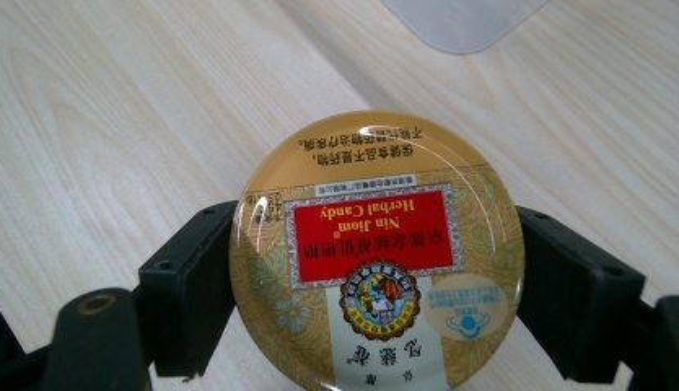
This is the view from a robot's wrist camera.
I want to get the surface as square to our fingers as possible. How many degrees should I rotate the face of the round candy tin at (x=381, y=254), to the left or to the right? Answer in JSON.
{"turn": "right", "degrees": 3}
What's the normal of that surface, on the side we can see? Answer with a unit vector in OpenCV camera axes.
[-0.02, -0.12, -0.99]
